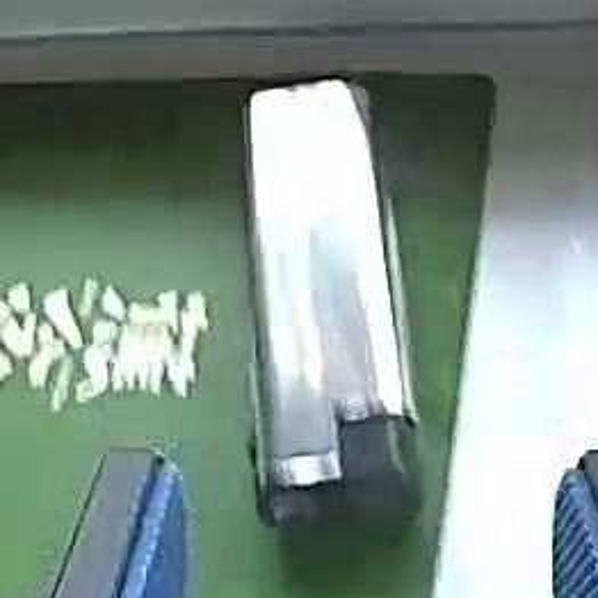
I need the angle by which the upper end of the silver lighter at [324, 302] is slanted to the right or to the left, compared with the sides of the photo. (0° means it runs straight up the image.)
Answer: To the left by 4°
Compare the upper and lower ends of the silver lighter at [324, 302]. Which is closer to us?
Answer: The lower end
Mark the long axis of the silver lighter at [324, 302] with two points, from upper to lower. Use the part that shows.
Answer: [307, 82] and [341, 522]
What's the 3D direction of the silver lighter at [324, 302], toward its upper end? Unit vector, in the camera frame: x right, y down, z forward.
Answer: (-0.05, -0.78, 0.62)
